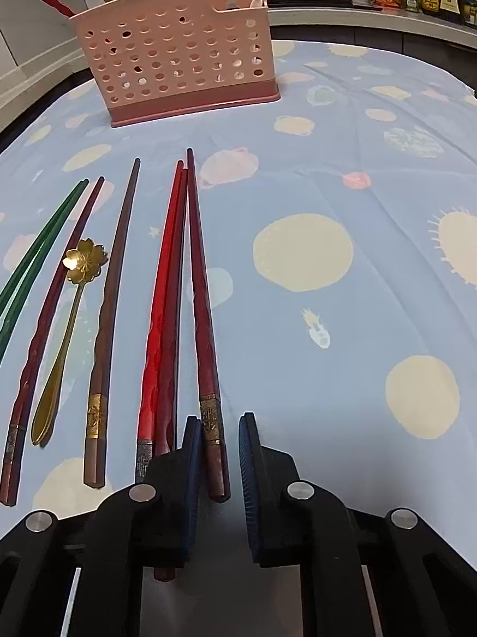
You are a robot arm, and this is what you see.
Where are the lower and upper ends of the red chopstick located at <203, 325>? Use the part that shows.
<220, 502> and <189, 148>
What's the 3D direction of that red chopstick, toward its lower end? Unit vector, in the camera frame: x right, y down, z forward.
(0.13, 0.82, -0.56)
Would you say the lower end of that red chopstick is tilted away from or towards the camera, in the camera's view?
Towards the camera.
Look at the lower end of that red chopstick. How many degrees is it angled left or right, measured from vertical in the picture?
Right by 5°.
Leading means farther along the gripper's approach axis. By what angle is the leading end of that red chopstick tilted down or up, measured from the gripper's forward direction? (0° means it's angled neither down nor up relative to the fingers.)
Up by 45°.
